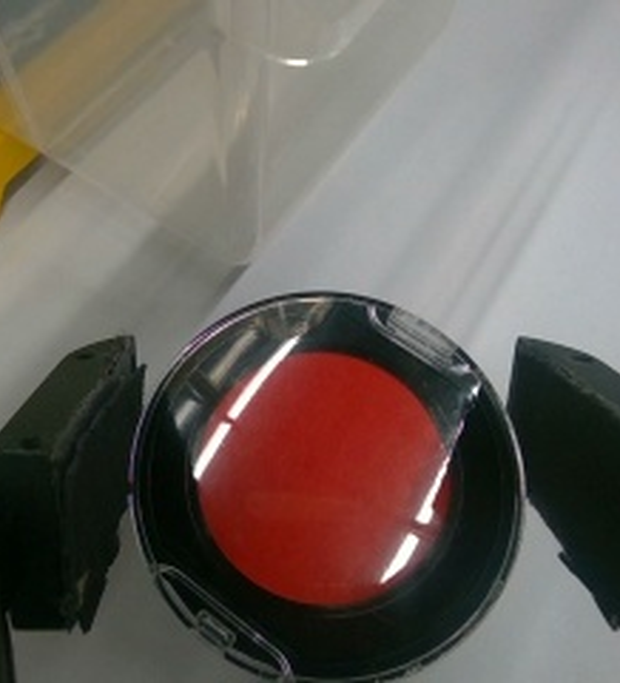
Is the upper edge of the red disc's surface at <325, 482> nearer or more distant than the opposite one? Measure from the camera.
More distant.
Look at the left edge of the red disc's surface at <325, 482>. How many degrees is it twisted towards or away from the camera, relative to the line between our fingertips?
0 degrees.
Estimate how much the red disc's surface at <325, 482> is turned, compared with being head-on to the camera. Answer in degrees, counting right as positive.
5
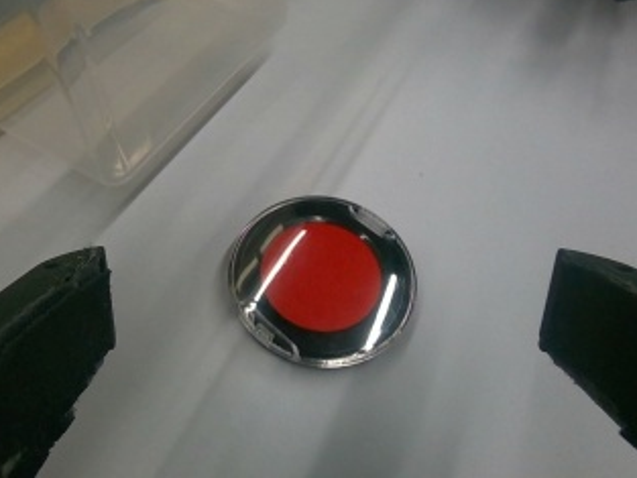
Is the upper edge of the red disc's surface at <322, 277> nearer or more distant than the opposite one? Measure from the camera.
More distant.
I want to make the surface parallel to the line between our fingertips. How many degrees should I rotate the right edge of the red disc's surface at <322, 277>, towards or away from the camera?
Turn it 4 degrees towards the camera.
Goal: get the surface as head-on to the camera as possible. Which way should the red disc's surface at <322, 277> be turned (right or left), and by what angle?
Turn it 9 degrees left.
